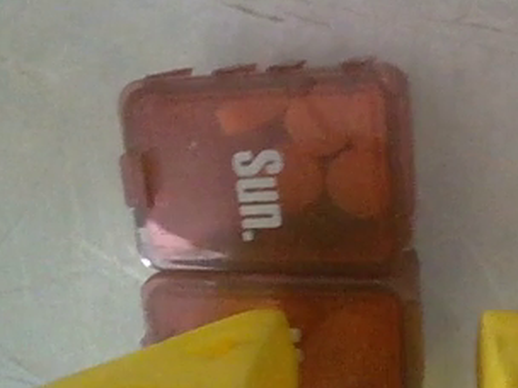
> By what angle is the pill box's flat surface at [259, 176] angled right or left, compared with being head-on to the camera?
left by 21 deg
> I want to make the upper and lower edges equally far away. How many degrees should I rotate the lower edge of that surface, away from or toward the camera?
turn it toward the camera by 16 deg
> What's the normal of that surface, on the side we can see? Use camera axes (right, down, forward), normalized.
(-0.34, 0.28, -0.89)
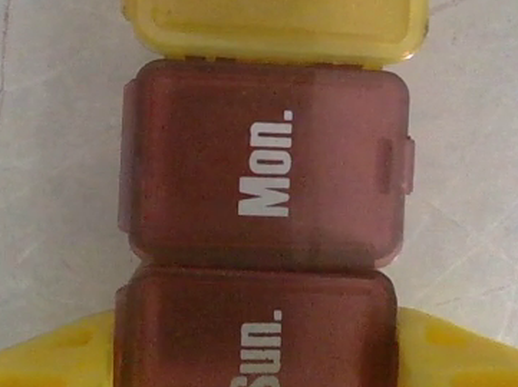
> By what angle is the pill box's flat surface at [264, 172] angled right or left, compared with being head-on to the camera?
right by 8 deg
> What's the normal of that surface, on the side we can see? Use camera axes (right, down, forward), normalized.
(0.12, 0.15, -0.98)
